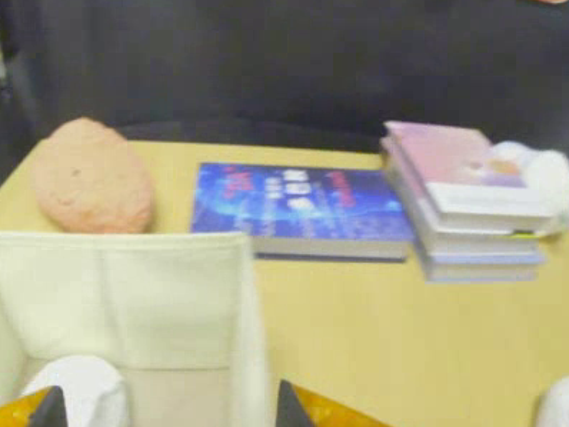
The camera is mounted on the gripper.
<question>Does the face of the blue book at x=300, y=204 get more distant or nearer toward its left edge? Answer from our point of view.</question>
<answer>nearer</answer>
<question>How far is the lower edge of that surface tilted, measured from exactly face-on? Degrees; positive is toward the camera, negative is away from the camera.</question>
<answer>53</answer>
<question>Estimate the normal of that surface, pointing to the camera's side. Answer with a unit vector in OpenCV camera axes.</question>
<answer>x=0.10, y=-0.78, z=-0.62</answer>
